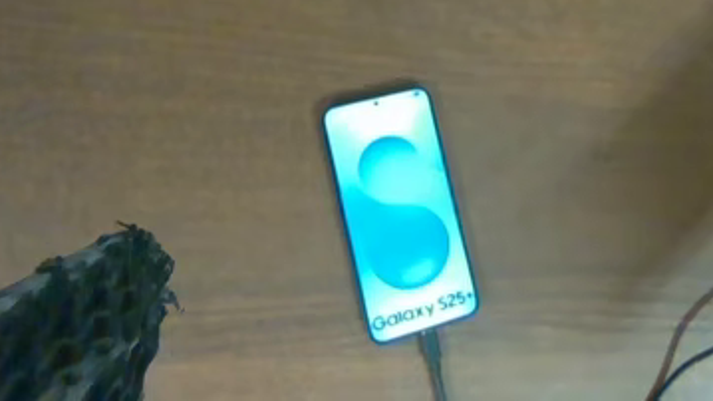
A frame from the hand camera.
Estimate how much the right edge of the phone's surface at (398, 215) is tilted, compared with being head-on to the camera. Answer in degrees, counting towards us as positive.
-6
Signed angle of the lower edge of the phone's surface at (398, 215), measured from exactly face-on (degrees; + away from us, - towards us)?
5
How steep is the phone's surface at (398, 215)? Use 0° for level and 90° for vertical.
1 degree.
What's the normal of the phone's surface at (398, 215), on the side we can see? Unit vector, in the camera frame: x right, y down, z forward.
x=0.05, y=0.07, z=-1.00
